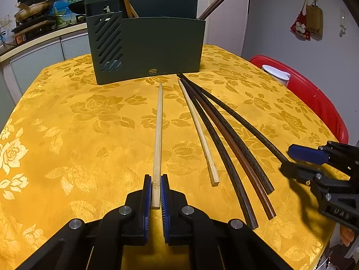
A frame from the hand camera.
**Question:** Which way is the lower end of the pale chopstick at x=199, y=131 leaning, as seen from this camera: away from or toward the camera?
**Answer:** toward

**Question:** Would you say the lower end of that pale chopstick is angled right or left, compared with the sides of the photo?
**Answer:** right

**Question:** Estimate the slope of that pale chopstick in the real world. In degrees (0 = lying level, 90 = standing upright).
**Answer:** 0°

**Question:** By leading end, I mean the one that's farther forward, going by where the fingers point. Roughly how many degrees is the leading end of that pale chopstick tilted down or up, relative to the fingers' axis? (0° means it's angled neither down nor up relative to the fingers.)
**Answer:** 31° up

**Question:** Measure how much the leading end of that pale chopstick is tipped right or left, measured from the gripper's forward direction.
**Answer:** 2° left

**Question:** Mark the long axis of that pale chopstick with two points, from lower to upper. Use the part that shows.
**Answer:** x=216, y=185 and x=178, y=78

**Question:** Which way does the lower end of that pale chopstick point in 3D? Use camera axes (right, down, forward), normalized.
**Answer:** x=0.15, y=0.70, z=-0.70

